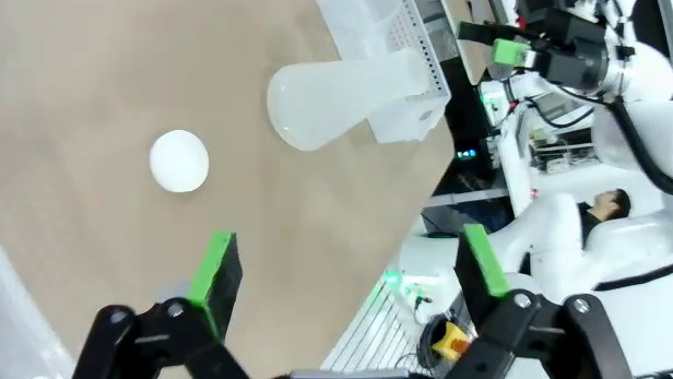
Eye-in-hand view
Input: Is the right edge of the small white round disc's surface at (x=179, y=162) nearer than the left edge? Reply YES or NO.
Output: NO
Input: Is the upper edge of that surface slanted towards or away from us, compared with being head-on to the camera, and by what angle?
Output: Away by 12°
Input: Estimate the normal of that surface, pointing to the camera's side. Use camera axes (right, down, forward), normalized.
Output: (0.81, -0.15, -0.57)
